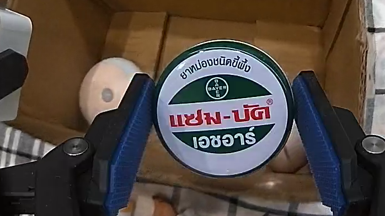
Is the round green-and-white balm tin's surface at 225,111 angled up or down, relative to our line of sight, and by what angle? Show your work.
Normal (right, down, forward): (-0.18, 0.16, -0.97)
Result: 10 deg down
